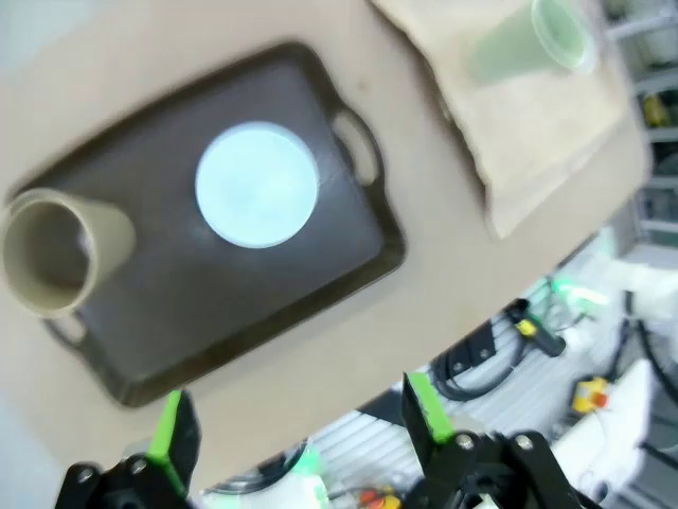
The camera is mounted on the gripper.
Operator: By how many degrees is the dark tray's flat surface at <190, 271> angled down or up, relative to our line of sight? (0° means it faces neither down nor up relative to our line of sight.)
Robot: 10° down
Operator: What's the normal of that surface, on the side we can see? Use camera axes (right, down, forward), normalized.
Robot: (0.29, 0.14, -0.95)
